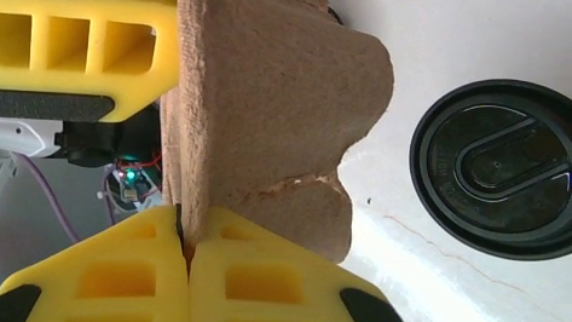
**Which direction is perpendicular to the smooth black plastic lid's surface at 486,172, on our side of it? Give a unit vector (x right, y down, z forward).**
(-0.56, -0.02, -0.83)

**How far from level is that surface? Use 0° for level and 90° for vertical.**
1 degree

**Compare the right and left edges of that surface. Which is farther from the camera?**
the left edge

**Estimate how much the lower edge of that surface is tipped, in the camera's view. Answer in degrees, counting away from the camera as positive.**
0

